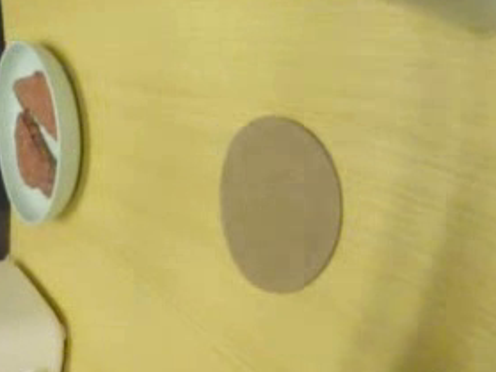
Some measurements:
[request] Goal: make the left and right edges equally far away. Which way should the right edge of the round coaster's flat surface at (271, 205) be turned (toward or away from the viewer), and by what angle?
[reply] Turn it away from the viewer by 49 degrees
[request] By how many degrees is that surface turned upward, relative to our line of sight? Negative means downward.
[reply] -9
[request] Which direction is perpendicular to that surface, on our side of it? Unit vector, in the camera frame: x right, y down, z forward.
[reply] (-0.77, 0.10, -0.63)
